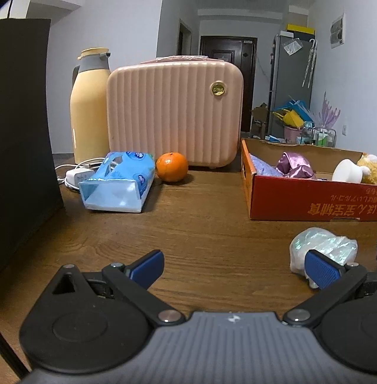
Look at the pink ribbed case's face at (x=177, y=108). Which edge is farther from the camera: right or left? Left
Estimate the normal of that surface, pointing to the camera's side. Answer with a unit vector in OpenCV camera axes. (-0.19, 0.44, -0.88)
